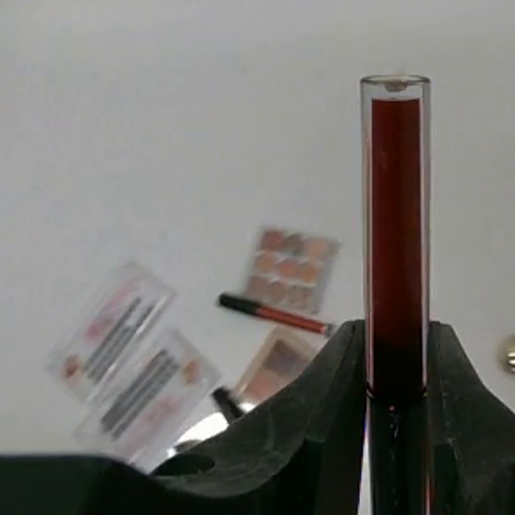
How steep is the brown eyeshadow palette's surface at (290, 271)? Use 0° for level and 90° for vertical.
0 degrees.
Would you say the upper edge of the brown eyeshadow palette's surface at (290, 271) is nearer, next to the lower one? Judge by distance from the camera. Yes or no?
No.
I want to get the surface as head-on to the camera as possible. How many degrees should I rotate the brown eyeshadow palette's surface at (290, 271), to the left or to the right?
Turn it right by 24 degrees.
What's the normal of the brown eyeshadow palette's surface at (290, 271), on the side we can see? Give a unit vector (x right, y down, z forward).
[-0.42, -0.33, -0.85]
